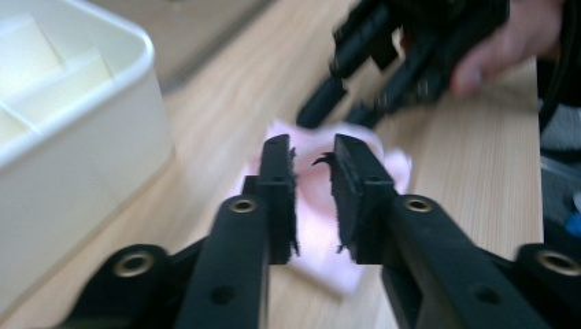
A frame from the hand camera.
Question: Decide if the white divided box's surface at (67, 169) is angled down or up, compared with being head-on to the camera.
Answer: Down.

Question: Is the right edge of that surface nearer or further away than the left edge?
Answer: Further away.

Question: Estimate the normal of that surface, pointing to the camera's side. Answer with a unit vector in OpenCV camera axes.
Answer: x=0.84, y=0.52, z=-0.14

